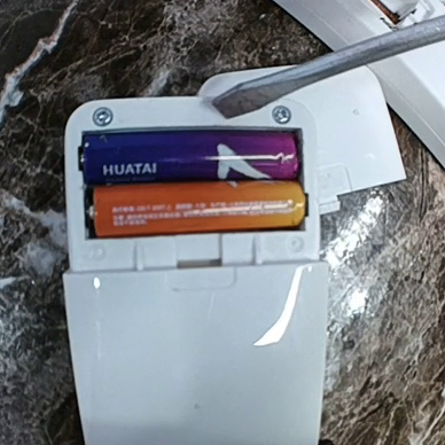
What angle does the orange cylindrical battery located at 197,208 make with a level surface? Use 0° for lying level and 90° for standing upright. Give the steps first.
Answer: Ends: right 306,205; left 90,214
Axis, left to right (right, down, forward): [0.98, -0.04, 0.19]
Up: [0.23, -0.04, -0.97]
Result: 2 degrees
